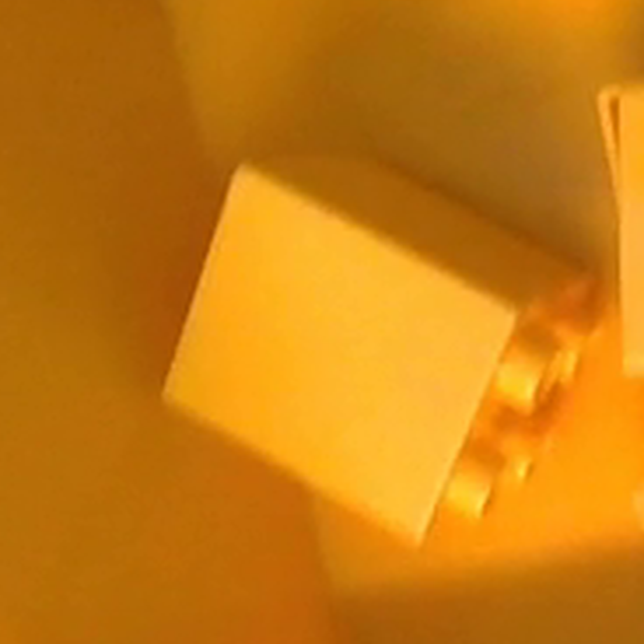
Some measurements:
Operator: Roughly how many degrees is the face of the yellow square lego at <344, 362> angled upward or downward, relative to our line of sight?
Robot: 8 degrees downward
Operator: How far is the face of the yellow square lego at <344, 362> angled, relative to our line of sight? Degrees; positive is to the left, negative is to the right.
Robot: 26
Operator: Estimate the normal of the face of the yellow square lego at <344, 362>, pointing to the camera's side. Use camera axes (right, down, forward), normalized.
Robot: [-0.46, 0.10, -0.88]
